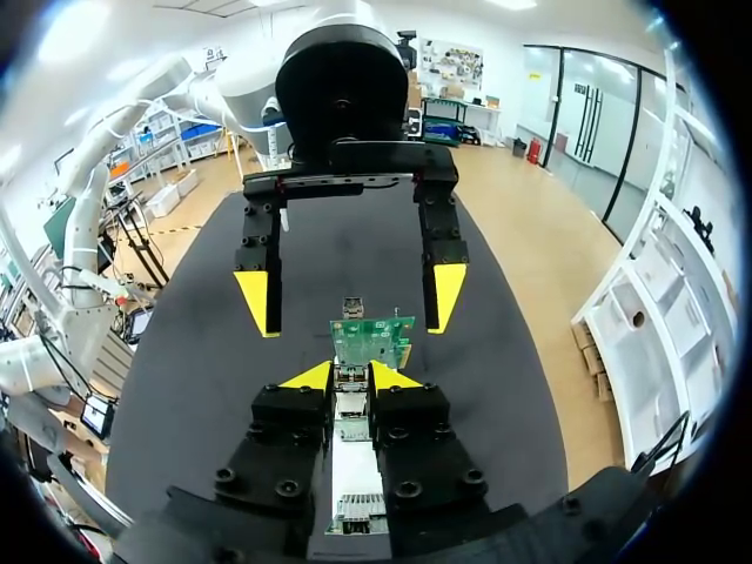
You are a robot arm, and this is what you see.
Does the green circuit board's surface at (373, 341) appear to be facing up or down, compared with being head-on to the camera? down
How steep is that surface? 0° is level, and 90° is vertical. 84°
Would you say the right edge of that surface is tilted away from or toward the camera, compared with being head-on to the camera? away
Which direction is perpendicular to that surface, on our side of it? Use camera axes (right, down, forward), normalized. x=0.10, y=0.67, z=-0.74
